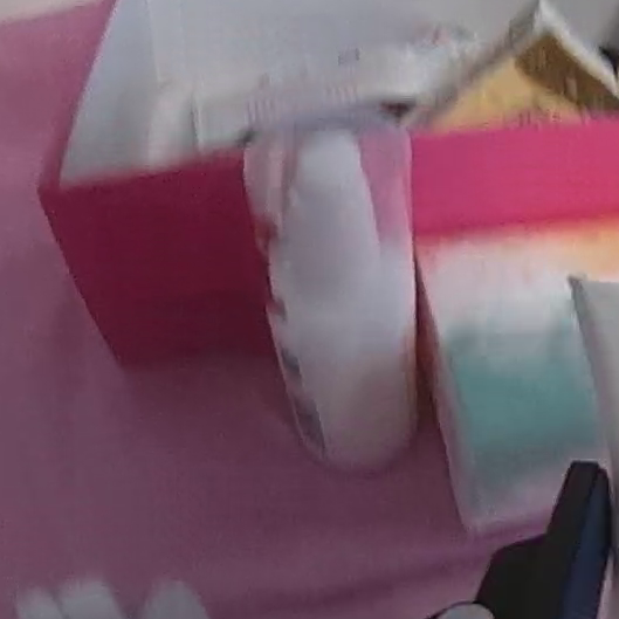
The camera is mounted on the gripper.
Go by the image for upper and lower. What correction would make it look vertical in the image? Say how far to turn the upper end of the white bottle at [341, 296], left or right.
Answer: turn it right by 7 degrees
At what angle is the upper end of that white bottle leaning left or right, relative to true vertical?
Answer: 0 degrees
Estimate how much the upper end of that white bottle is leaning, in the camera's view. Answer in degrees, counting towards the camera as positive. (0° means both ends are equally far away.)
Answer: 39
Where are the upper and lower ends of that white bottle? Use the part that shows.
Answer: [326, 121] and [370, 470]
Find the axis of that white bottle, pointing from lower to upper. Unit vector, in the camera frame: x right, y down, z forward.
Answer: x=-0.14, y=-0.79, z=-0.60
